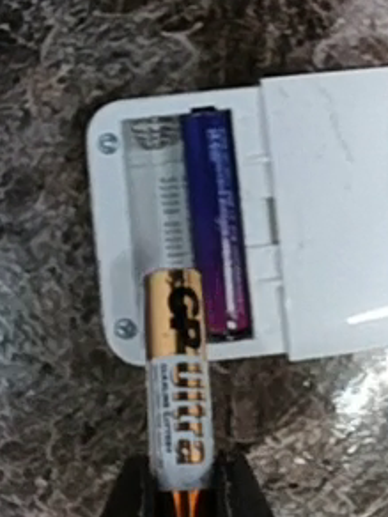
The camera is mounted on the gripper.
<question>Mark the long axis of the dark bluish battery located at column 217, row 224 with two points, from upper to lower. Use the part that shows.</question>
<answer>column 204, row 109 and column 230, row 339</answer>
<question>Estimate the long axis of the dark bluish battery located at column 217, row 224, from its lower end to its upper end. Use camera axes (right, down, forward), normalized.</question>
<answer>[-0.11, -0.99, -0.09]</answer>
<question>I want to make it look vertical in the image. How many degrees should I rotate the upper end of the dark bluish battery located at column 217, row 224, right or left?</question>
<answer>Turn it right by 6 degrees.</answer>
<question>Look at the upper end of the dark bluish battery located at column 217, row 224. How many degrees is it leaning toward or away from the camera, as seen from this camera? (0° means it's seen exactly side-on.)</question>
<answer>Toward by 2 degrees.</answer>
